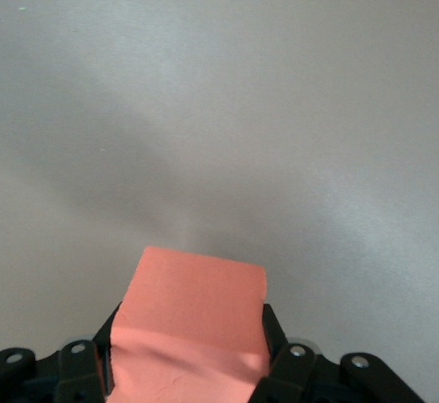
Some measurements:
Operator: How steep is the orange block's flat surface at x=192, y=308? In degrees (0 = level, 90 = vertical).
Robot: 77°
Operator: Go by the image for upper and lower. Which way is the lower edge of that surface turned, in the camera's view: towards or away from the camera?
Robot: towards the camera
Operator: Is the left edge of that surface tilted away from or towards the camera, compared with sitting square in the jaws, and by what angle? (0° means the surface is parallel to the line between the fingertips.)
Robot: 11° towards the camera
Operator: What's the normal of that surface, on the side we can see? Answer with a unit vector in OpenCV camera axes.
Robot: x=0.18, y=-0.89, z=-0.43
